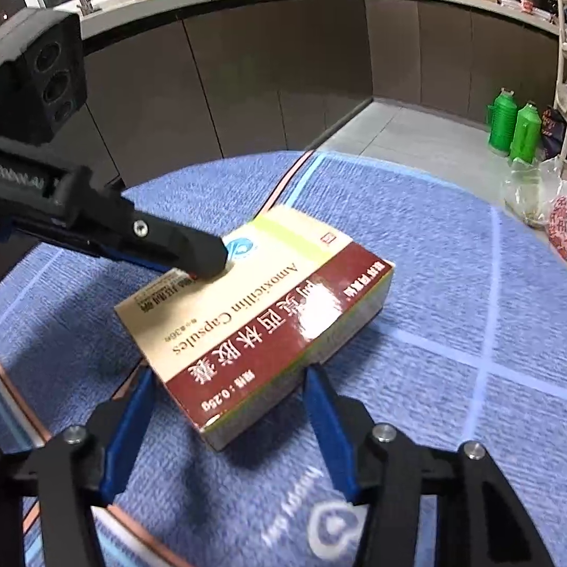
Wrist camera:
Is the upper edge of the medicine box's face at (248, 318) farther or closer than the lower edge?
farther
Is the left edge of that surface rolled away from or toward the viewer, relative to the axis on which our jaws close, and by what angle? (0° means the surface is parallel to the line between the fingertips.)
9° away from the viewer
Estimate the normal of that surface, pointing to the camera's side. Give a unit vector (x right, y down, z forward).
[-0.04, -0.67, -0.74]
